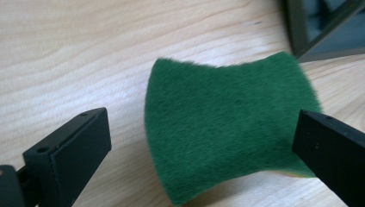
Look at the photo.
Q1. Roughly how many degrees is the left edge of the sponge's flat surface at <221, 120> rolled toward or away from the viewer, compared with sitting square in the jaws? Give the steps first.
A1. Normal (right, down, forward): [0.09, -0.30, -0.95]
Line between the fingertips: [1.00, 0.00, 0.00]
Result: 5° toward the viewer

